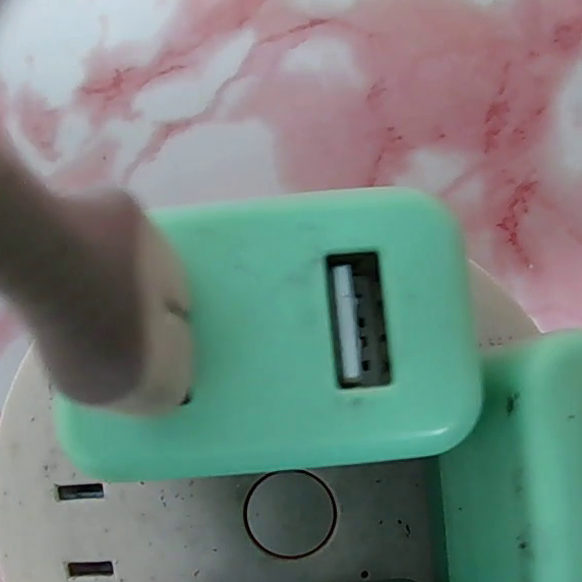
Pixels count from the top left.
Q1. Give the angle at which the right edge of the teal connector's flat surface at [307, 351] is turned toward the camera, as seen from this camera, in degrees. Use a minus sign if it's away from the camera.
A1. -2

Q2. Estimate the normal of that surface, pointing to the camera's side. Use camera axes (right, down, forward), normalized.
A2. [0.01, -0.15, -0.99]

